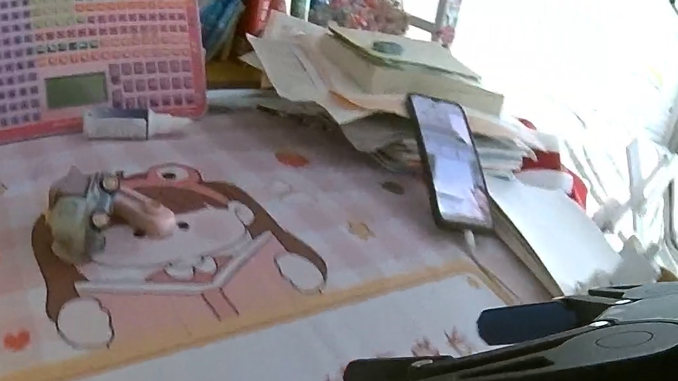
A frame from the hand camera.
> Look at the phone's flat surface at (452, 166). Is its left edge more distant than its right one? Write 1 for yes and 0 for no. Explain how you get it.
Normal (right, down, forward): x=0.32, y=-0.48, z=-0.82
Result: 0
